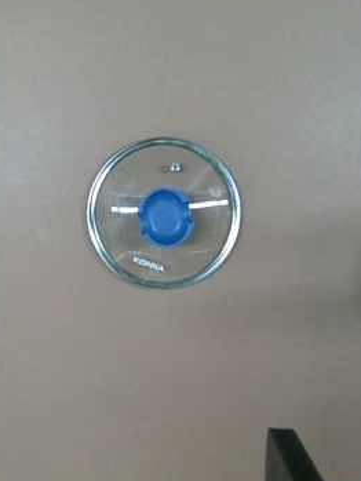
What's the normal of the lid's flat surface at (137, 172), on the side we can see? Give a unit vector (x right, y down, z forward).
x=0.08, y=0.09, z=-0.99
